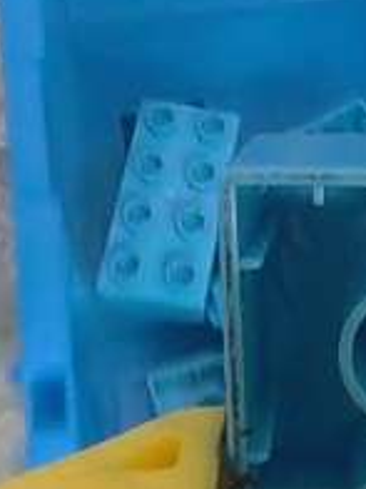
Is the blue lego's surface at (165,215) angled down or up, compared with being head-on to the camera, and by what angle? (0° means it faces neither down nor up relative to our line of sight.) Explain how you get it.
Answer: Normal (right, down, forward): x=-0.06, y=-0.27, z=-0.96
Result: 18 degrees up.
